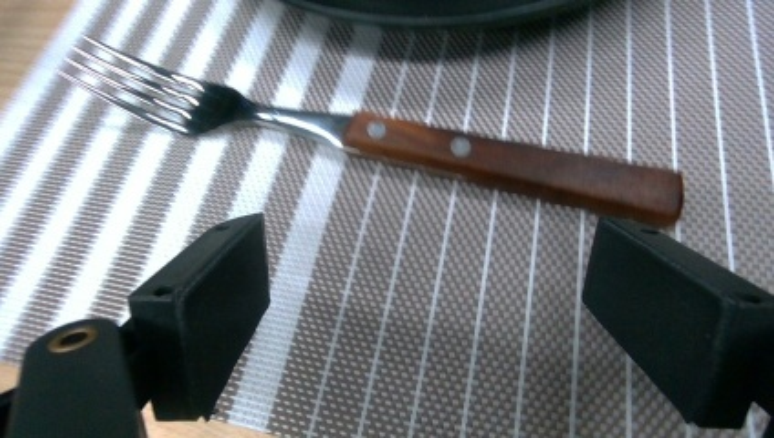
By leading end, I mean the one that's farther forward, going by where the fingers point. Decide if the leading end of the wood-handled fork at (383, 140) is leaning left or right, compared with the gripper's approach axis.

Left.

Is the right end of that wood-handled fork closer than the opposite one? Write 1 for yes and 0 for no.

1

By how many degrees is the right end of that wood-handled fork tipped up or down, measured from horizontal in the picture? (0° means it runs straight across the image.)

Down by 11°.

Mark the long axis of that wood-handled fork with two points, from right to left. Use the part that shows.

(684, 201) and (61, 75)

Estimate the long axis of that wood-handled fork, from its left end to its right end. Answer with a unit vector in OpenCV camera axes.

x=0.93, y=0.24, z=-0.26

